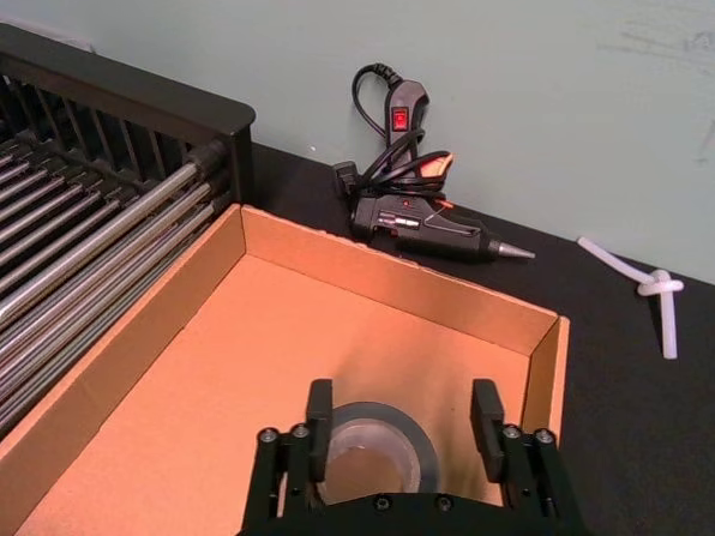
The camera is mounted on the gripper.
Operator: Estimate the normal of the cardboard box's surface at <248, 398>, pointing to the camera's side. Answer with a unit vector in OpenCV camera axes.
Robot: (0.07, -0.68, -0.73)
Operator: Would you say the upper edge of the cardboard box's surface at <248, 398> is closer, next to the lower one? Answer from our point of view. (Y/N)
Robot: N
